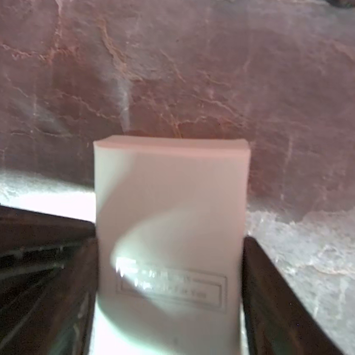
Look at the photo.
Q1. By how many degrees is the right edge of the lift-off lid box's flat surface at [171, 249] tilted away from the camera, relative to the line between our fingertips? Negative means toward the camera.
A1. -11

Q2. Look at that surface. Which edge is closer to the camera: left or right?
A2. The right edge

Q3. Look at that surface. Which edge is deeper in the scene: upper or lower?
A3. The lower edge

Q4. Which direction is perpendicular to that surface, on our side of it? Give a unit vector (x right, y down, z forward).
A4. [-0.15, 0.25, -0.96]

